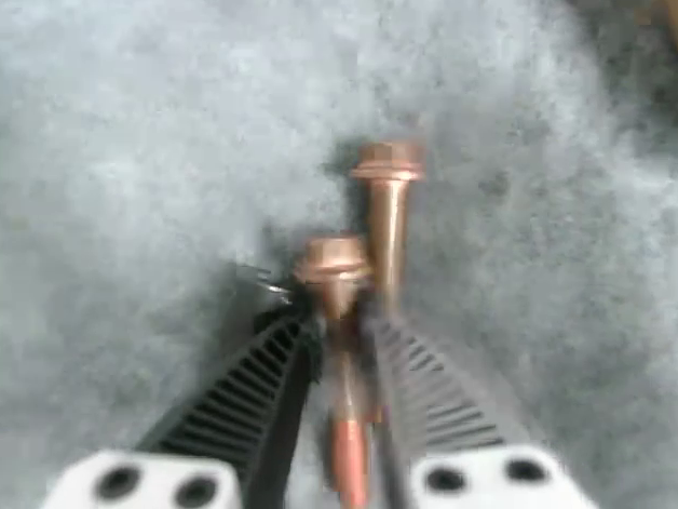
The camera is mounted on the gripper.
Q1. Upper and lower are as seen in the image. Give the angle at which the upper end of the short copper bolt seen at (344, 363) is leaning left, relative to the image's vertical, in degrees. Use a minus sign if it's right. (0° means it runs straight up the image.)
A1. 5

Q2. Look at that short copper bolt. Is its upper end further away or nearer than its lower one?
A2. Nearer

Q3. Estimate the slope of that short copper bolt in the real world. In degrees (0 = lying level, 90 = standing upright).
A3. 10 degrees

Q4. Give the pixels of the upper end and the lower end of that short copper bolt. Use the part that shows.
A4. (333, 237) and (356, 508)

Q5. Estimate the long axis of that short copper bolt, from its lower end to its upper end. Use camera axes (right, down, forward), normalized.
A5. (-0.08, -0.97, -0.23)

